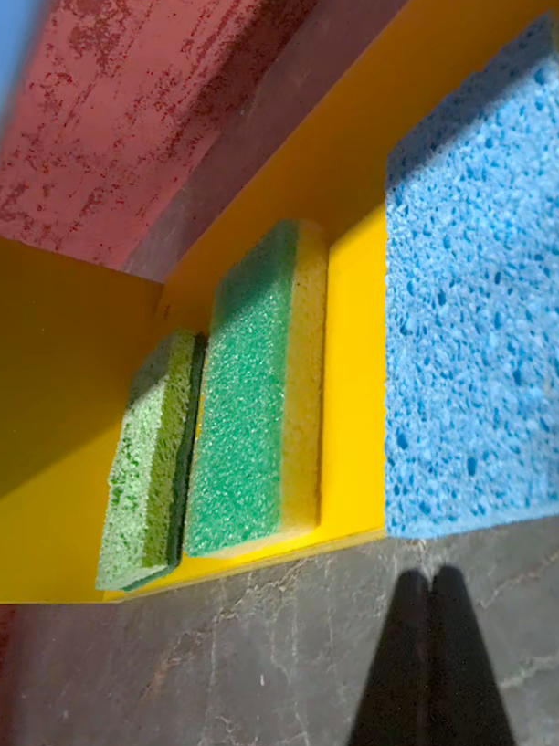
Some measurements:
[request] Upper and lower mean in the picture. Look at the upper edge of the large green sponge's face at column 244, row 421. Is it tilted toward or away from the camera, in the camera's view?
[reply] away from the camera
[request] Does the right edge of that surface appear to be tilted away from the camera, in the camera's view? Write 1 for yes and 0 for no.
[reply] 0
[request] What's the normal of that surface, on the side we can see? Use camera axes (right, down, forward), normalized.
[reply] (-0.88, -0.18, -0.44)
